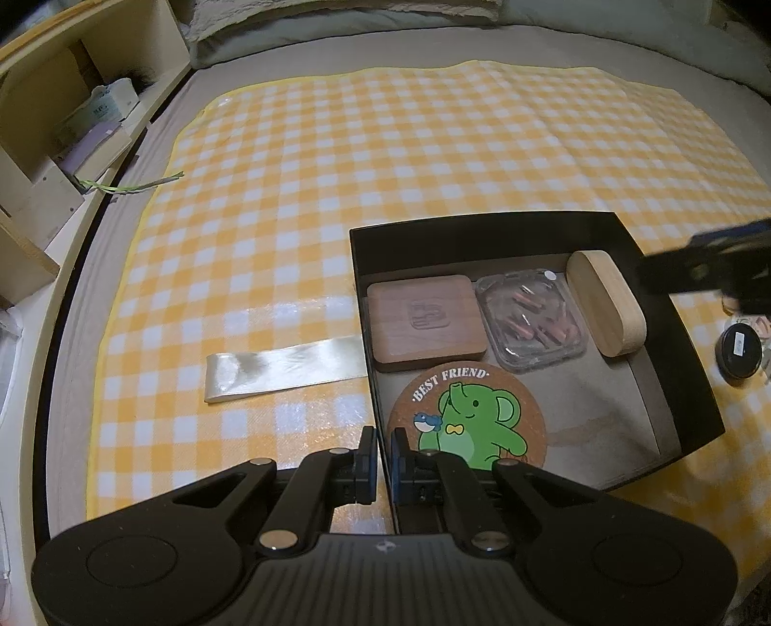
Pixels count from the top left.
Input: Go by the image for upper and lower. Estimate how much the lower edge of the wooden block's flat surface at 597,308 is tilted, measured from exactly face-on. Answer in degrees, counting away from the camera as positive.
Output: 7
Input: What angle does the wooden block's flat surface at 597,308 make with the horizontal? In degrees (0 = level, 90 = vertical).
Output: 83°.
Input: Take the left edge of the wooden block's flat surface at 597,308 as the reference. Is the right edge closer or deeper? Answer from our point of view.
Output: Closer.
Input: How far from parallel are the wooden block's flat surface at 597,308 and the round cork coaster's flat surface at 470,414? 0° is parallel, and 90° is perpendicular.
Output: 83°.
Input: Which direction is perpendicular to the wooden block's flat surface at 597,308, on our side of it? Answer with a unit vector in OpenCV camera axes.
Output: (-0.98, 0.12, -0.18)
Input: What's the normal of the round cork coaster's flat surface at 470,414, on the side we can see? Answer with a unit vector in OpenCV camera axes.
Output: (-0.03, -0.56, -0.83)
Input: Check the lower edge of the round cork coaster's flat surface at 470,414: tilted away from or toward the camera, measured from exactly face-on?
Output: Toward.
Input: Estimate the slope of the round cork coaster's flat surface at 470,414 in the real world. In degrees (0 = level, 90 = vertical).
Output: 2°.
